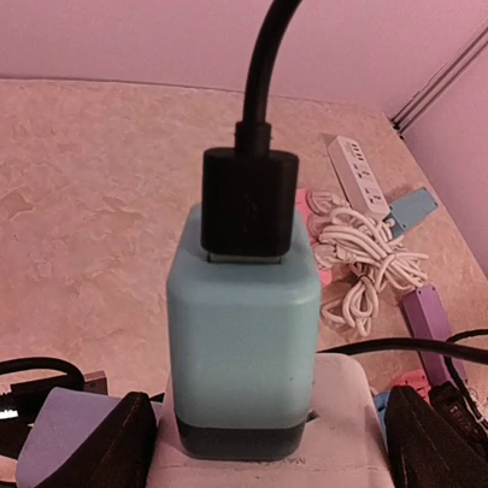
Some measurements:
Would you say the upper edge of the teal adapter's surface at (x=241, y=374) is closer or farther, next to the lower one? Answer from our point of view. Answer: closer
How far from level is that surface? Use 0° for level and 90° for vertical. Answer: 60 degrees
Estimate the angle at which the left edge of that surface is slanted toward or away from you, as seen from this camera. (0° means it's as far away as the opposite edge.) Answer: 1 degree away from me
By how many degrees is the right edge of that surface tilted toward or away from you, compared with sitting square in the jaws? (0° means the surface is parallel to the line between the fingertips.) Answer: 2 degrees away from me
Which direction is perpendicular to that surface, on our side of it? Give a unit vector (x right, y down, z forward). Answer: x=-0.01, y=0.38, z=-0.92
